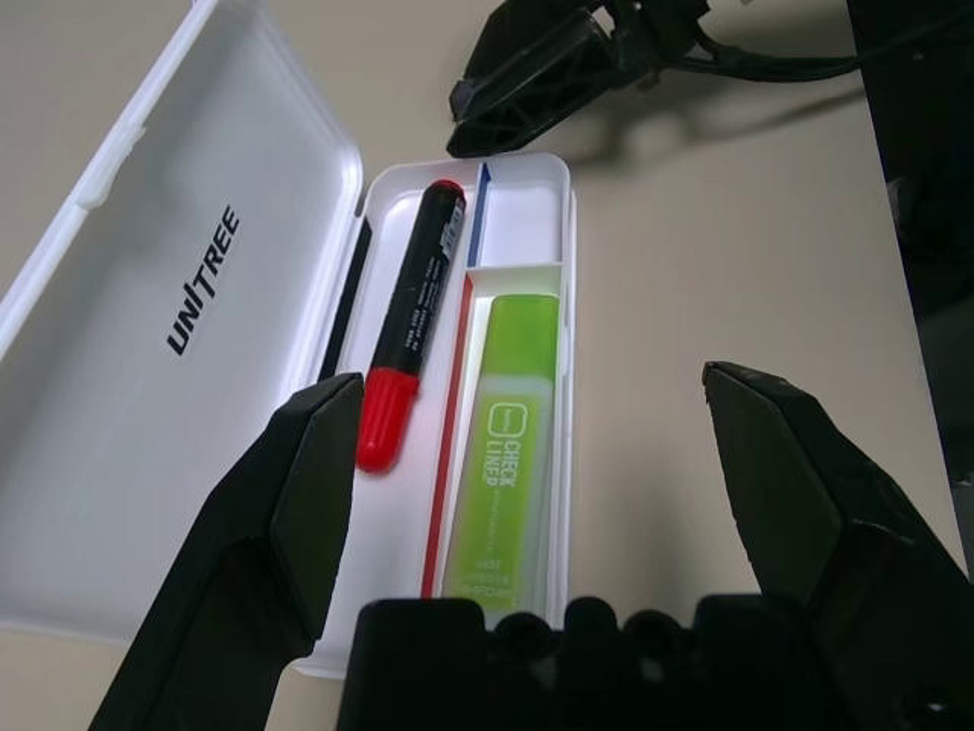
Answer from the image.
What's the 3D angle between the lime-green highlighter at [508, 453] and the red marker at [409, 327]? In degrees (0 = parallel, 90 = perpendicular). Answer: 3°
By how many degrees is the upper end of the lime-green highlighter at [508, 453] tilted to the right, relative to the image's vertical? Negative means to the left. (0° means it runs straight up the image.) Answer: 7
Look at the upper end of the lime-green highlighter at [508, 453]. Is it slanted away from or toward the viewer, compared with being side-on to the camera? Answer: away
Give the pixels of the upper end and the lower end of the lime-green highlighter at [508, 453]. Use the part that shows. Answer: [526, 293] and [488, 623]
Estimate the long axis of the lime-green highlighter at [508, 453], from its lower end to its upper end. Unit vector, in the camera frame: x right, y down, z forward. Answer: (0.12, -0.85, 0.51)
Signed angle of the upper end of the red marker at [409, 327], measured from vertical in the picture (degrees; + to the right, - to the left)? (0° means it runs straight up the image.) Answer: 16
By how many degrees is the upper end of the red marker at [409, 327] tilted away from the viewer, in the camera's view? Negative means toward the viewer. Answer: 32
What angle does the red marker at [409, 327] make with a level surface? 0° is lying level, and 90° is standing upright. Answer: 2°
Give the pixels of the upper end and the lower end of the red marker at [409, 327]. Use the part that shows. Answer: [450, 181] and [369, 471]
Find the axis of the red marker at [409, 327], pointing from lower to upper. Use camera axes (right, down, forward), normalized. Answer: (0.17, -0.86, 0.48)
